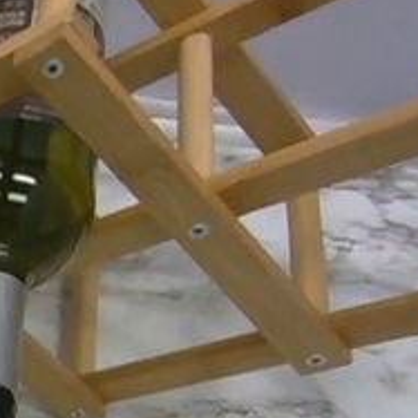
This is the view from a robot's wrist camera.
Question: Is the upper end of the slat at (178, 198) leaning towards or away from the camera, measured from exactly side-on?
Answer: towards the camera

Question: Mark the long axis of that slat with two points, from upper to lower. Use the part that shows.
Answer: (37, 38) and (330, 370)

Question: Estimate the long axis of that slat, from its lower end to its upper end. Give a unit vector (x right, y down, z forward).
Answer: [-0.45, -0.59, -0.67]

